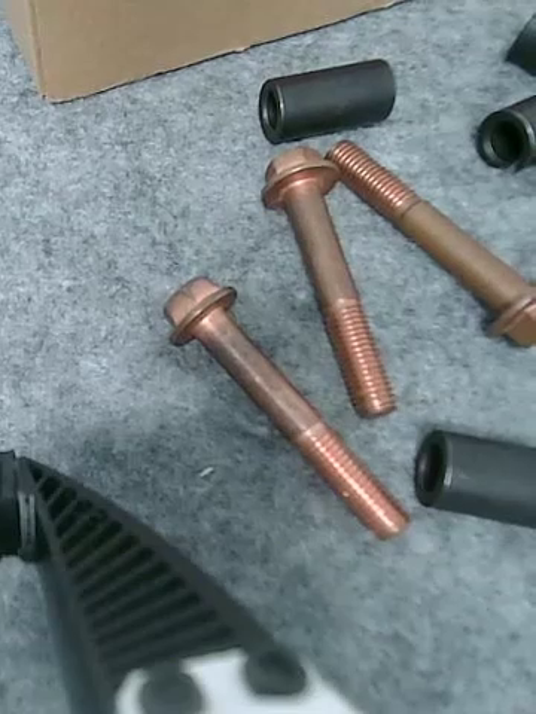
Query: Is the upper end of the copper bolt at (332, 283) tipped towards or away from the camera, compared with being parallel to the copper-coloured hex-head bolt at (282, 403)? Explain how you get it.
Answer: Ends: upper (288, 150); lower (377, 416)
Axis, lower to upper (right, down, forward): [-0.25, -0.92, 0.29]
Other ends: upper (179, 289); lower (400, 532)
Other axis, lower to upper: [-0.66, -0.75, 0.11]
Result: away
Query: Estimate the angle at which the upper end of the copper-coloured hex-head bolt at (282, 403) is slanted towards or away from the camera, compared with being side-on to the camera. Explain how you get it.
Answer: Ends: upper (179, 289); lower (400, 532)
Axis, lower to upper (right, down, forward): [-0.66, -0.75, 0.11]
Result: away by 3°
